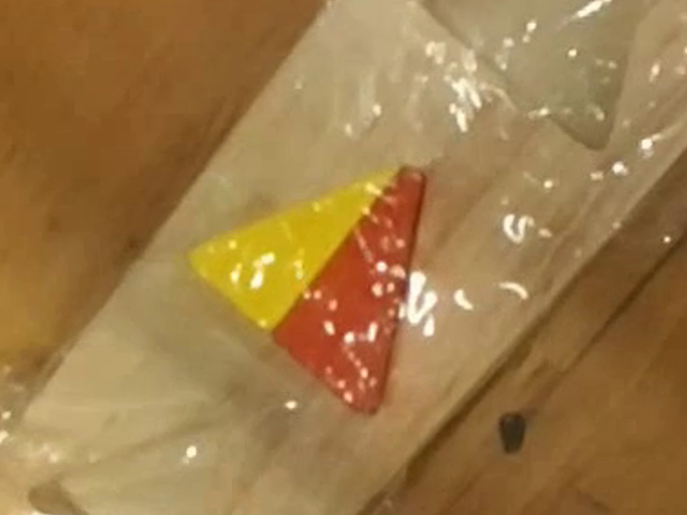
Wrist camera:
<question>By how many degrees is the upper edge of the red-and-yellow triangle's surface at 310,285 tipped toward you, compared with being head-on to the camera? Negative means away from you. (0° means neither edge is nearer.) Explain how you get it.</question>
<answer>Normal (right, down, forward): [-0.18, -0.07, -0.98]
Result: -3</answer>
